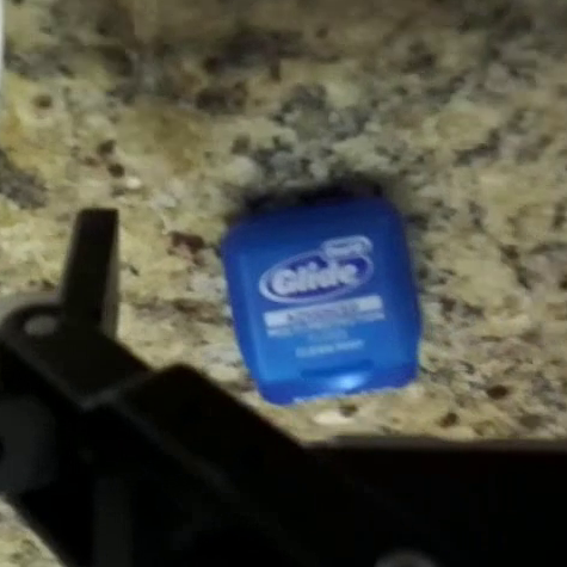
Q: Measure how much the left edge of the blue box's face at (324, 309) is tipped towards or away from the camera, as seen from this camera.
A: Towards by 3°.
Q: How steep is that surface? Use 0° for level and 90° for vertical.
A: 32°.
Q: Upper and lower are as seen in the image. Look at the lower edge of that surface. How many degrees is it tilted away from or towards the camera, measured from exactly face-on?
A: Away by 16°.
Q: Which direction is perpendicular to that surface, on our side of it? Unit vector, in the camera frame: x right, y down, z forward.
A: x=0.00, y=0.25, z=-0.97
